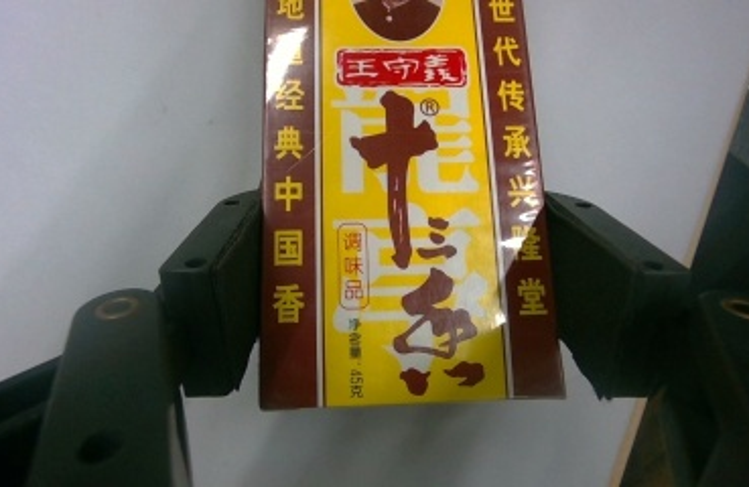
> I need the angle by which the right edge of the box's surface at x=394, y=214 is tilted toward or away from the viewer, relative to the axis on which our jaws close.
Away by 3 deg
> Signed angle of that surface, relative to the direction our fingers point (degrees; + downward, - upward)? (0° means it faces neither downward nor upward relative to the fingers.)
-30
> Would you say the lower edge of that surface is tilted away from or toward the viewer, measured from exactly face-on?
Toward
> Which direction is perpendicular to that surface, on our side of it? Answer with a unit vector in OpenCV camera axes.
[0.06, -0.21, -0.98]
